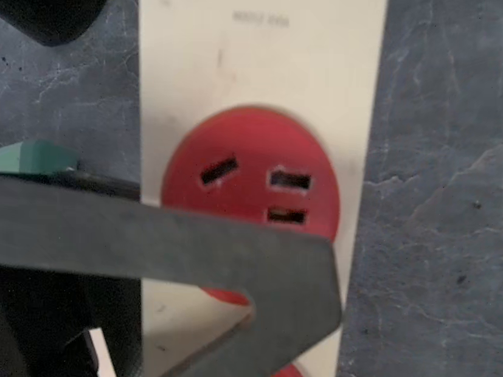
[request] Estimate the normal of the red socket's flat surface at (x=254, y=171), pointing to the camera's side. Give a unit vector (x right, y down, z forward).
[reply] [0.05, 0.03, -1.00]
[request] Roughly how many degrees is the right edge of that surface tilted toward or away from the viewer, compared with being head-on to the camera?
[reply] away from the viewer by 3°
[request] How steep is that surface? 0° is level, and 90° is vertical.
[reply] 38°
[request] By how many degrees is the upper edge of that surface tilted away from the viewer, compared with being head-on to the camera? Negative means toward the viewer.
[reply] 0
